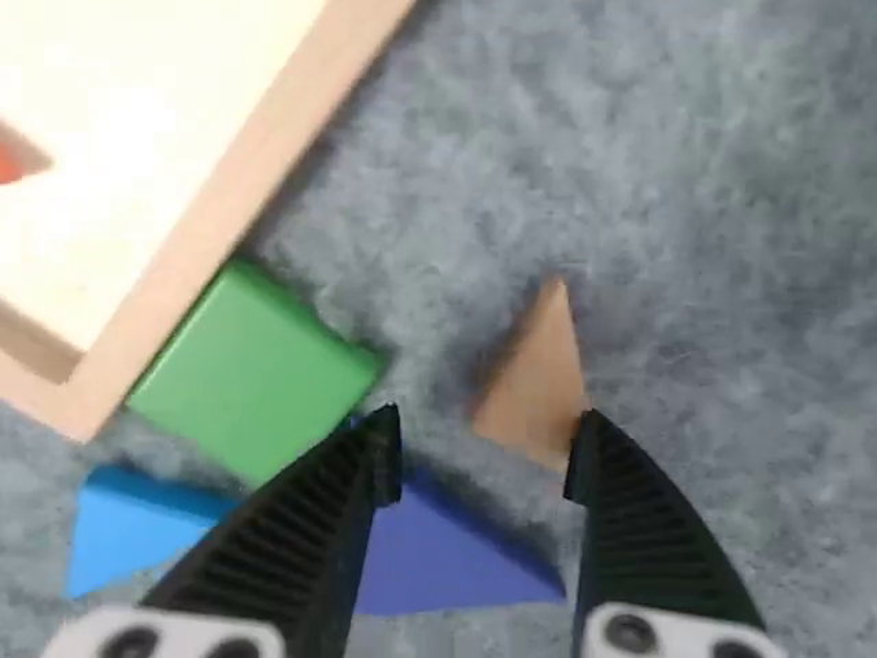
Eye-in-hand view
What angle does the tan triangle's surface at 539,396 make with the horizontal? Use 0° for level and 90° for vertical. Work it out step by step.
Normal (right, down, forward): (0.05, 0.38, -0.92)
Up: (0.01, 0.39, -0.92)
Result: 2°
